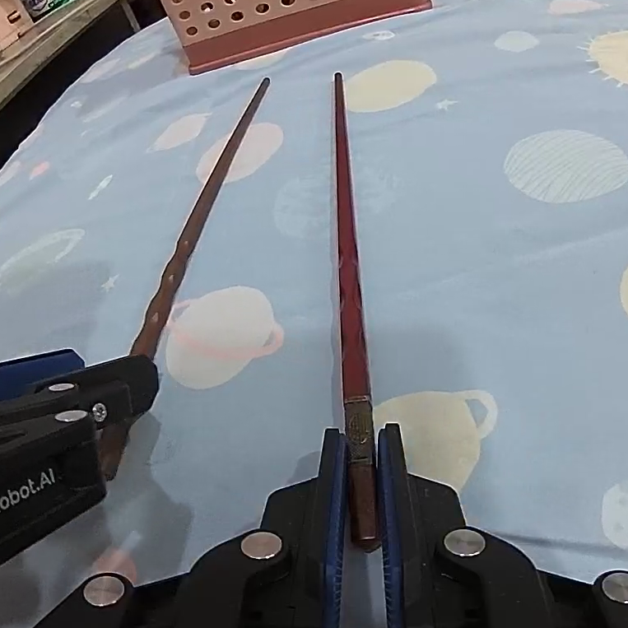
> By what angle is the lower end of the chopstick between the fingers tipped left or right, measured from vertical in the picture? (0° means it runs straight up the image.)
Right by 3 degrees
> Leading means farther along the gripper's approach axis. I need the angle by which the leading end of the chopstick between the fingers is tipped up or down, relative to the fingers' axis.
Up by 36 degrees
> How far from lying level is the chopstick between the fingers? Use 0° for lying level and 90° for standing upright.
1 degree
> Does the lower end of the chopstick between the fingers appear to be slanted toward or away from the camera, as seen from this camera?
Toward the camera
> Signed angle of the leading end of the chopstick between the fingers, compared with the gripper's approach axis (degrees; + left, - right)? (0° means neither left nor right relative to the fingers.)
4
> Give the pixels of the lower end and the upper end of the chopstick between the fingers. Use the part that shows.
(x=367, y=550) and (x=338, y=73)
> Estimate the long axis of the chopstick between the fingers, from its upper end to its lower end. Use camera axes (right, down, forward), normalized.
x=0.00, y=0.76, z=-0.65
